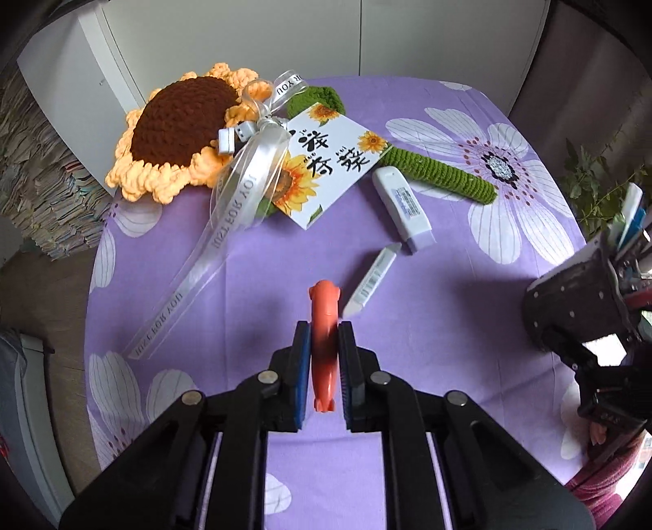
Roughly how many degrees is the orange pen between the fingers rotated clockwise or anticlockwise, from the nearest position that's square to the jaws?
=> 1° anticlockwise
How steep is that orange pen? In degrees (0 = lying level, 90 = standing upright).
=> 5°
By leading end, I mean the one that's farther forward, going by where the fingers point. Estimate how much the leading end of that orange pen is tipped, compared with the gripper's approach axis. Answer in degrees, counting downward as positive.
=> -57
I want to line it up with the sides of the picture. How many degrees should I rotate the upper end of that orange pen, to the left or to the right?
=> turn it 1° right
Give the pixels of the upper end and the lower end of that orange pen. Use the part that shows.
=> (323, 279) and (325, 412)
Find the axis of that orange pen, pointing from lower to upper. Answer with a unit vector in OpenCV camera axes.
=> [-0.02, -0.95, 0.30]
